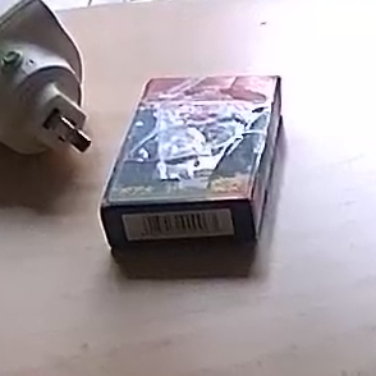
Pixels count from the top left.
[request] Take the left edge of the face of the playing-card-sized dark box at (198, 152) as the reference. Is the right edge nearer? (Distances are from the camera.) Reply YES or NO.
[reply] YES
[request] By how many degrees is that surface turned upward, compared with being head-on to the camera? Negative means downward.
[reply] 56
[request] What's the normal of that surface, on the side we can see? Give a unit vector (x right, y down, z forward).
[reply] x=-0.16, y=-0.80, z=-0.57
